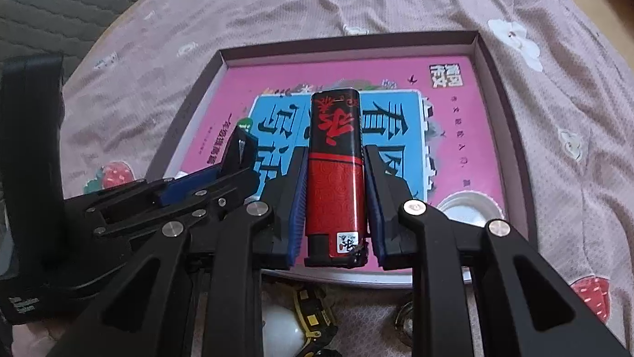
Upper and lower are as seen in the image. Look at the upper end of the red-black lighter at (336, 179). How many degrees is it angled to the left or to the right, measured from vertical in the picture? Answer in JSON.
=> {"direction": "left", "degrees": 3}
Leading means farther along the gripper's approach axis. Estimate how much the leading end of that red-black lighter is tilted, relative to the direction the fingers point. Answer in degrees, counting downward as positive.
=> -35
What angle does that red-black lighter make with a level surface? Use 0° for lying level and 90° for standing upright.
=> 4°.
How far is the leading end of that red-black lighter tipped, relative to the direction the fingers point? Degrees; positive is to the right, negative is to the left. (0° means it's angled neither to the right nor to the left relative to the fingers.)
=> -3
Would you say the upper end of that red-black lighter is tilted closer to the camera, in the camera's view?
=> Nope.
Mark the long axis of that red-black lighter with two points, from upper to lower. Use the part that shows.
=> (332, 89) and (340, 268)
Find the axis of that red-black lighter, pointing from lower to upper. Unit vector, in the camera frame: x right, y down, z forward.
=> [-0.01, -0.93, 0.36]
